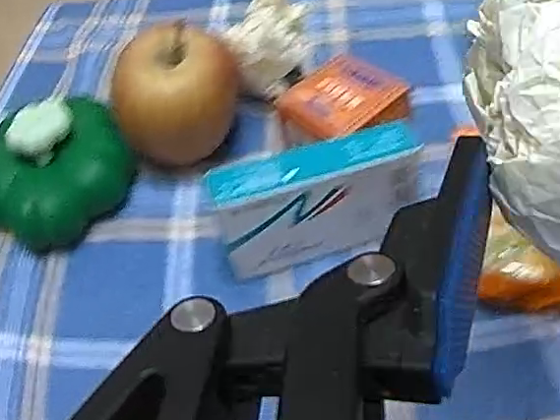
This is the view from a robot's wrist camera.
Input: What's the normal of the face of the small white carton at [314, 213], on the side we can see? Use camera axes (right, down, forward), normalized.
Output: [0.25, 0.69, -0.68]
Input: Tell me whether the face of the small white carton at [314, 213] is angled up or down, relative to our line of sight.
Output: Down
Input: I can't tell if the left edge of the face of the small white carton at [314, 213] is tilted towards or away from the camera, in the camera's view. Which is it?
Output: Towards
